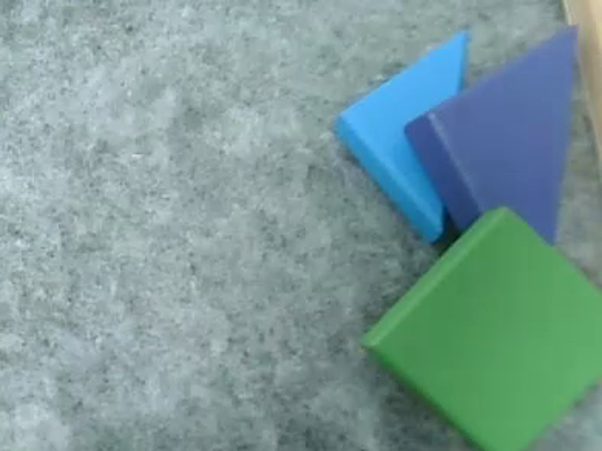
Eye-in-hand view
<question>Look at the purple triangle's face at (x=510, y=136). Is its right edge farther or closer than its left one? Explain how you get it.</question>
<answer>Normal (right, down, forward): [0.41, -0.32, -0.86]
Result: farther</answer>
